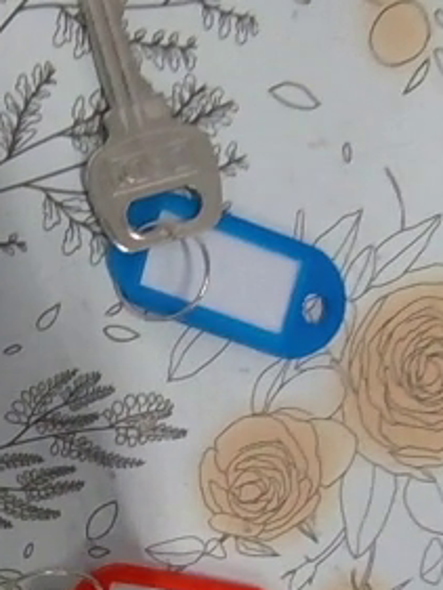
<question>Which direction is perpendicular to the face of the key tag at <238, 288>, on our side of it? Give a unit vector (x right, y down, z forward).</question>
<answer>[0.41, -0.12, -0.91]</answer>
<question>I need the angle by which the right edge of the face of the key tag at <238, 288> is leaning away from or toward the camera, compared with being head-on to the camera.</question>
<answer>away from the camera by 25°</answer>
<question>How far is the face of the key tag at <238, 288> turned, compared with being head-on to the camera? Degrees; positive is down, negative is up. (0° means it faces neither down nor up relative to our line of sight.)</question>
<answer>-8</answer>
